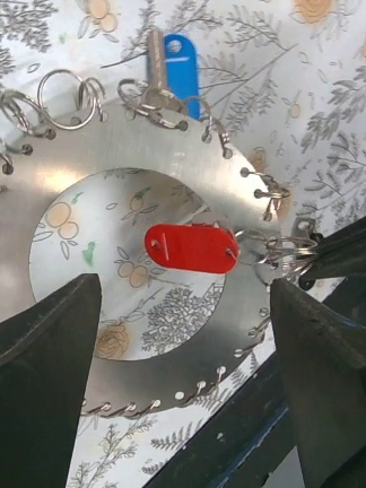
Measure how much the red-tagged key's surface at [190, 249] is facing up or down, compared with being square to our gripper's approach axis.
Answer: 29° up
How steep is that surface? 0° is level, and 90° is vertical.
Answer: 63°
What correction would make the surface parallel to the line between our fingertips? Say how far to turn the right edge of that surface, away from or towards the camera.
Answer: turn it 25° away from the camera
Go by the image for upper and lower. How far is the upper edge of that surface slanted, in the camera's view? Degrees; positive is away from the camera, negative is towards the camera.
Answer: -23
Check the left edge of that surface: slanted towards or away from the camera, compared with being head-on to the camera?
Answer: away from the camera
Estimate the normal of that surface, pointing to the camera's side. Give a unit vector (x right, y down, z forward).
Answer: [-0.43, 0.35, -0.83]
